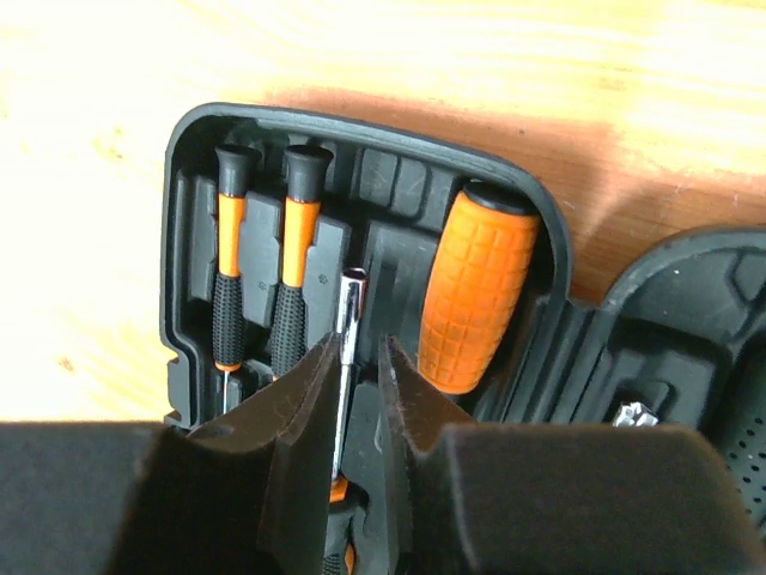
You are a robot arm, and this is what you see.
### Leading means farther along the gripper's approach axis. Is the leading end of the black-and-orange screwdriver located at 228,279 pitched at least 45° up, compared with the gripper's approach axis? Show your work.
Ends: upper 232,145; lower 226,412
Axis, lower to upper (right, down, forward): x=0.17, y=-0.88, z=-0.45
Fingers: x=0.00, y=-0.77, z=0.64
Result: yes

